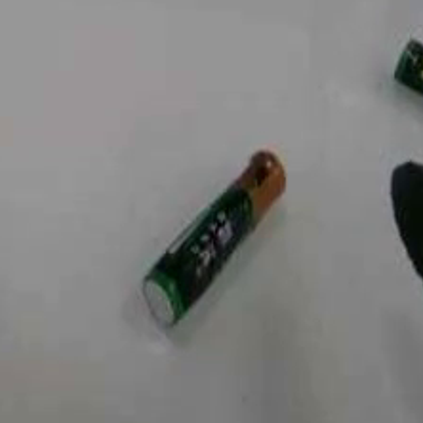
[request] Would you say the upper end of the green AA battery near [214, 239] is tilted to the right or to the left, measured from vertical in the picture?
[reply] right
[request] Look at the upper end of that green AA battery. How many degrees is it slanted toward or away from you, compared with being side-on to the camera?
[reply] away by 36°
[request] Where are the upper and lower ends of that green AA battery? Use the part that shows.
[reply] [279, 161] and [152, 315]
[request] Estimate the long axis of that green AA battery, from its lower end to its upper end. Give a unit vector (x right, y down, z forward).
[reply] (0.60, -0.54, 0.59)
